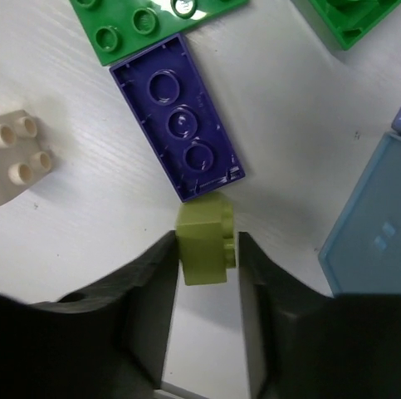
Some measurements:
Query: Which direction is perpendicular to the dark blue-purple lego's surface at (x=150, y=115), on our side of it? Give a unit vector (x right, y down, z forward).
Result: (-0.04, 0.42, -0.91)
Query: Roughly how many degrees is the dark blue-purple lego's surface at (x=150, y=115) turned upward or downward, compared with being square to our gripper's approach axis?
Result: 26 deg up
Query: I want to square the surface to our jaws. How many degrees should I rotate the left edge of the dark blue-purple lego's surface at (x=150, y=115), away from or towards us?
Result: Turn it 2 deg away from us
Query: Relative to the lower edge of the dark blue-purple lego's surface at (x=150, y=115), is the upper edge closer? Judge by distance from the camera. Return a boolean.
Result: True
